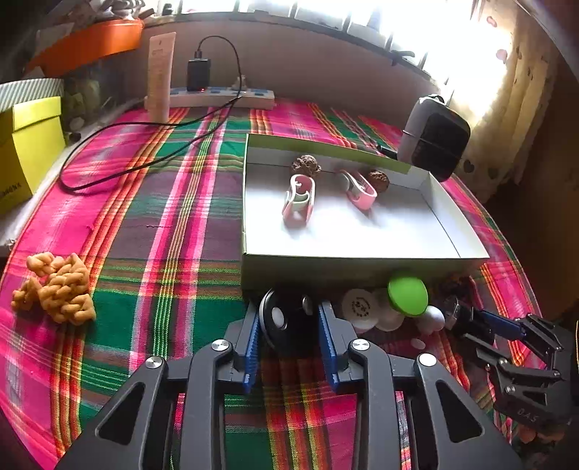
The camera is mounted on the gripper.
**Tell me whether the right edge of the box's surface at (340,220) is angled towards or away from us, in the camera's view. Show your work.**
Normal (right, down, forward): [0.21, -0.65, -0.73]
Result: Away from us

